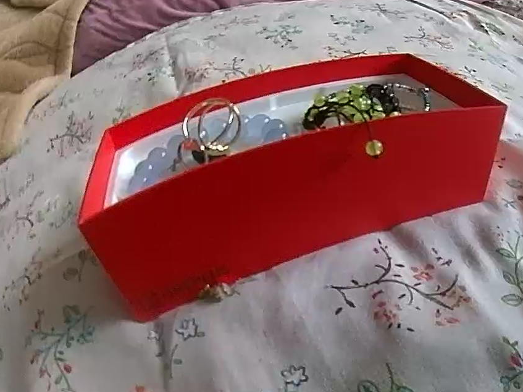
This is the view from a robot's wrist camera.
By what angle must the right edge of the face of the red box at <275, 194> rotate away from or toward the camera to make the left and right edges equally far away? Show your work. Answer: Normal (right, down, forward): x=0.24, y=0.50, z=-0.83
Result: Turn it toward the camera by 18 deg.
